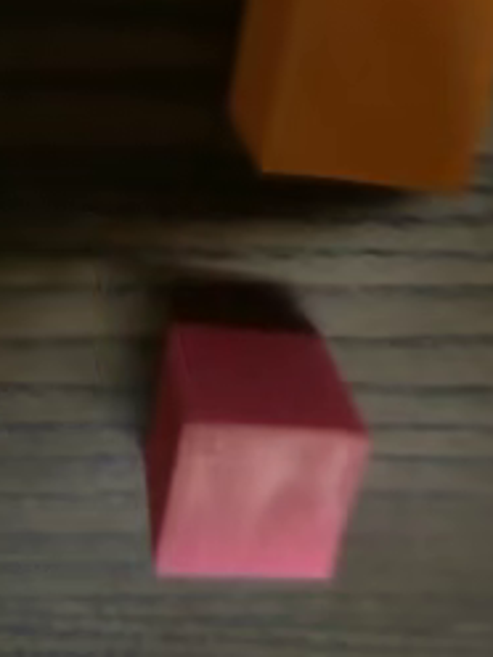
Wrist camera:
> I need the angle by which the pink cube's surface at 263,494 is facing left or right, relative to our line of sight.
13 degrees right.
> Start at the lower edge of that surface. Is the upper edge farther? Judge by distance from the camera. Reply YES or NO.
NO
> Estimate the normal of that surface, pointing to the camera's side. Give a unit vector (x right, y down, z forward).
x=0.16, y=0.47, z=-0.87
